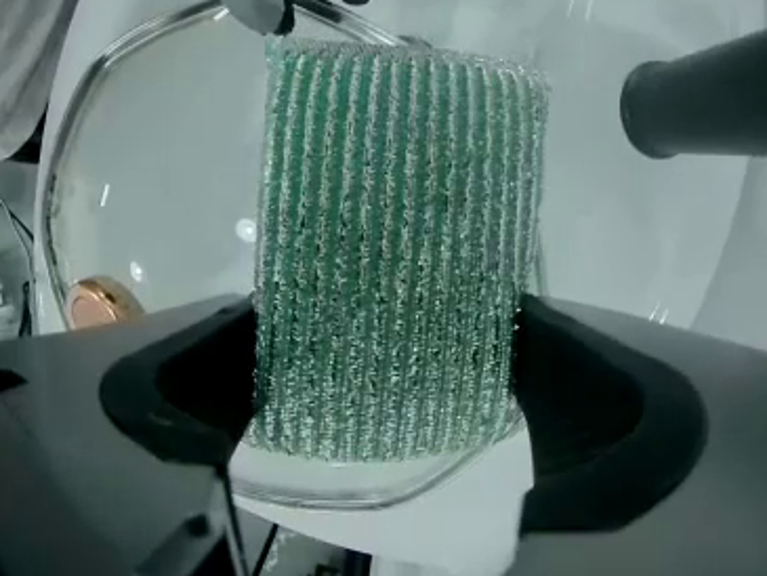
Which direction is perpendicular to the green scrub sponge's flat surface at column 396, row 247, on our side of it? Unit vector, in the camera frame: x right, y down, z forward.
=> x=0.07, y=0.22, z=-0.97
